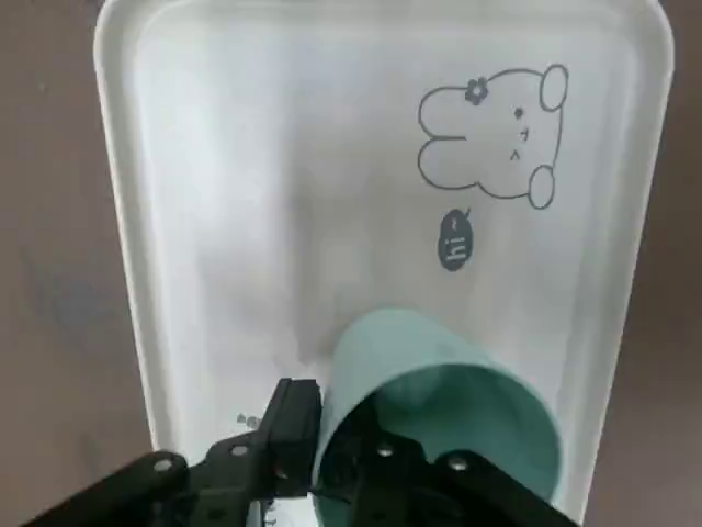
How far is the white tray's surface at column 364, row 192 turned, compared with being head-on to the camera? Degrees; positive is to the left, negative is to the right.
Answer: -5
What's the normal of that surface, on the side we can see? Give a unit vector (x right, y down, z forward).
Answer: [0.06, 0.27, -0.96]
